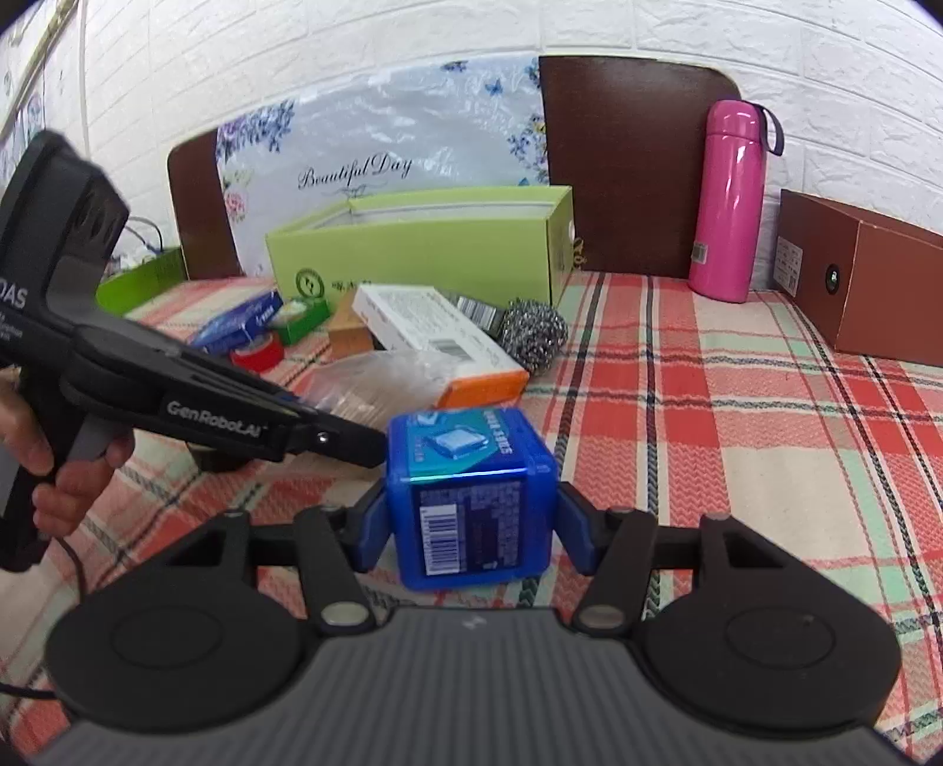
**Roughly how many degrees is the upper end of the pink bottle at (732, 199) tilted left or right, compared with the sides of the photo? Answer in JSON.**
{"direction": "right", "degrees": 7}

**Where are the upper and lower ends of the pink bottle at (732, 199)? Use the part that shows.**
(741, 100) and (715, 299)

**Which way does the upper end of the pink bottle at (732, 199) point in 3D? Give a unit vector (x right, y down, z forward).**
[0.08, -0.91, -0.41]

